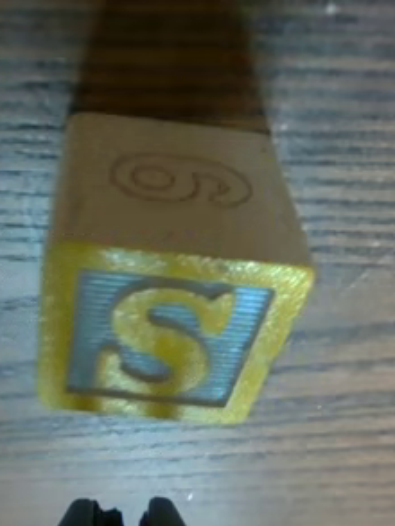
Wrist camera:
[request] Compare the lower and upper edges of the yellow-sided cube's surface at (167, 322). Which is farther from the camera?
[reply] lower
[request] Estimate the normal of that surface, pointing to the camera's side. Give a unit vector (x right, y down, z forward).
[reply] [0.07, 0.58, -0.81]
